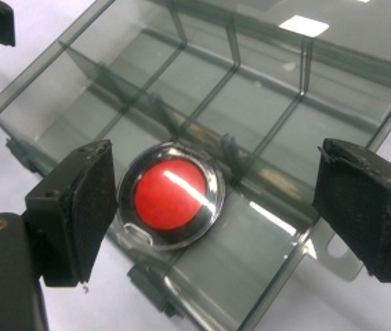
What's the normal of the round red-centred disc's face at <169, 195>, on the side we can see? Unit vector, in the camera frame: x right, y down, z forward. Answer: x=-0.22, y=-0.45, z=-0.87
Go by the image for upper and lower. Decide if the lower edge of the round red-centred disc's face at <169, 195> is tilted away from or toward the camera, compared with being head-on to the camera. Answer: Toward the camera.
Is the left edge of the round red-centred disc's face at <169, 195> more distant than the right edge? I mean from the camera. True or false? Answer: True.
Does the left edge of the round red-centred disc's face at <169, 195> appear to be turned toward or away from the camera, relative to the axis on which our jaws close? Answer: Away from the camera.
